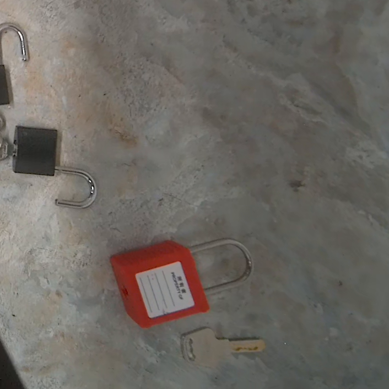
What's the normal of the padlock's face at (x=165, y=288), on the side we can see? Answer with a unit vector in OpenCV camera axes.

(0.53, 0.12, -0.84)

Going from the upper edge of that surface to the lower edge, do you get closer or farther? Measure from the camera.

farther

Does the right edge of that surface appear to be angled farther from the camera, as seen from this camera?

yes

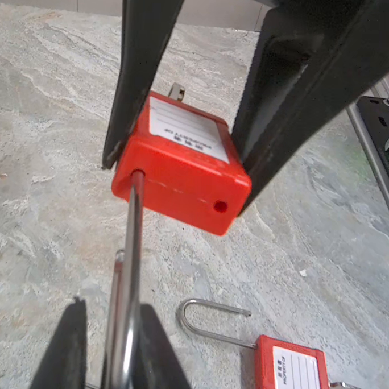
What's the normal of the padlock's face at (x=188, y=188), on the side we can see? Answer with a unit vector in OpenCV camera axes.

(0.08, 0.57, -0.82)

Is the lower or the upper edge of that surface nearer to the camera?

the upper edge

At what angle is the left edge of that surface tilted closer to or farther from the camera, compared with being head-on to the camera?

5° closer to the camera

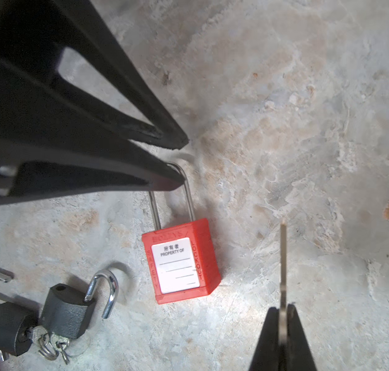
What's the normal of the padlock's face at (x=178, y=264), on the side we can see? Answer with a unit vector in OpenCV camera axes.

(-0.48, 0.01, -0.88)

